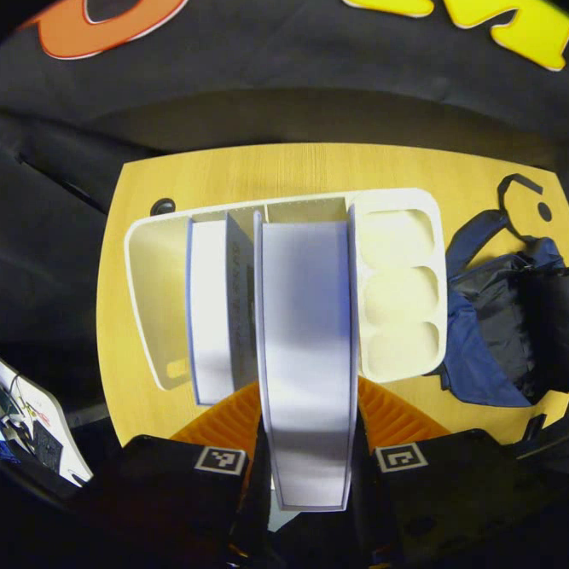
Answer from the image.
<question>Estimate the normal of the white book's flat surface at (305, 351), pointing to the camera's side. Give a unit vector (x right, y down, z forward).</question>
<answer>x=-0.09, y=-0.07, z=-0.99</answer>
